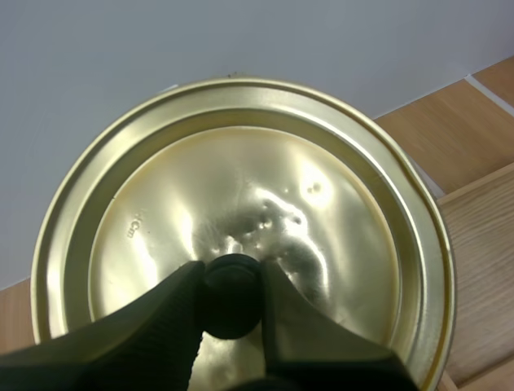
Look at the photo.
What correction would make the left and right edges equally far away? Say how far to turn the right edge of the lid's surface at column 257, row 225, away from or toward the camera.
Turn it 5° away from the camera.
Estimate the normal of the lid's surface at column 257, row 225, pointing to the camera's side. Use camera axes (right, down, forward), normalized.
[-0.08, -0.06, -0.99]
